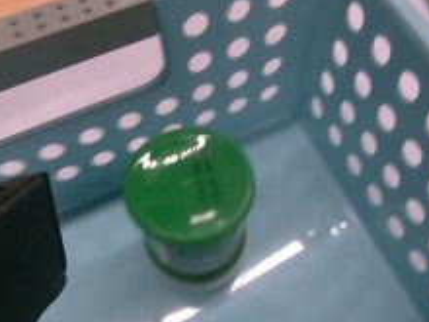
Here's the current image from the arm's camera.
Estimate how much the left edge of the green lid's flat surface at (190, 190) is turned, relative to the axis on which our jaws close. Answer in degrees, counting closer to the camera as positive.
5

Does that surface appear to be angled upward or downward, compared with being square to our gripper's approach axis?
upward

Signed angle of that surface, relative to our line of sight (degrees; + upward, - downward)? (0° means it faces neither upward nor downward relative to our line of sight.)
26

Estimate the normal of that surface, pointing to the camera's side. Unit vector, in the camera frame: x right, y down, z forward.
[0.04, -0.50, -0.87]

